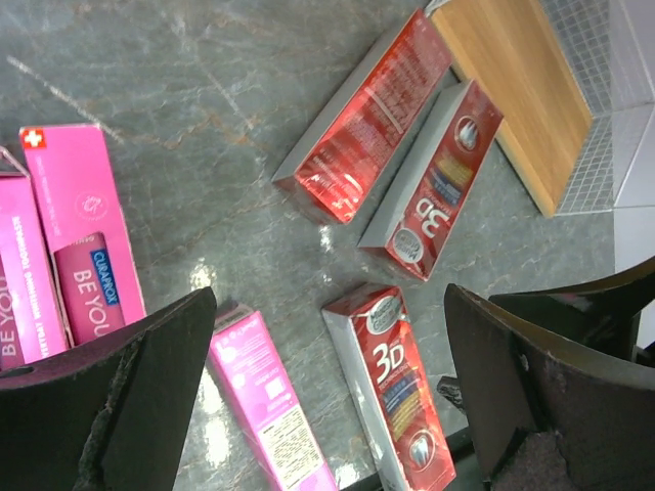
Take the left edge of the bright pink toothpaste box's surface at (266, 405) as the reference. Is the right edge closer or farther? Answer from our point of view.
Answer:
farther
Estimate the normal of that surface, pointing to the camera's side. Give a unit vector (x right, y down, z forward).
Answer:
(0.53, 0.01, -0.85)
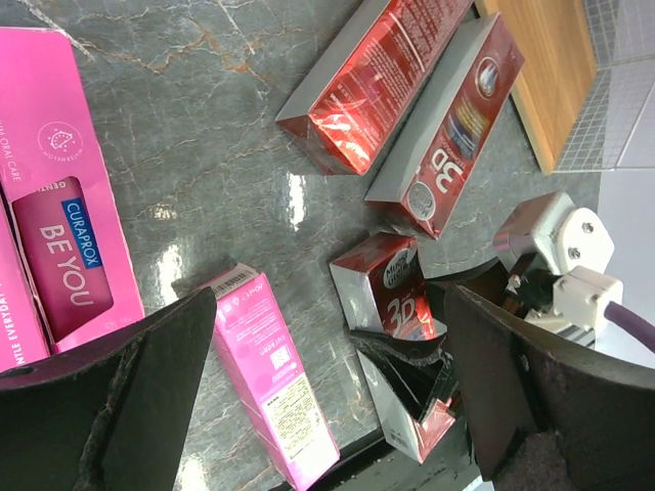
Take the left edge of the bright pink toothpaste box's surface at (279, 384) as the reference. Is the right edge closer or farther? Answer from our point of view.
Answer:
farther
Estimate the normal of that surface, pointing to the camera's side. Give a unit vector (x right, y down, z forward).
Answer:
(0.61, 0.13, -0.78)
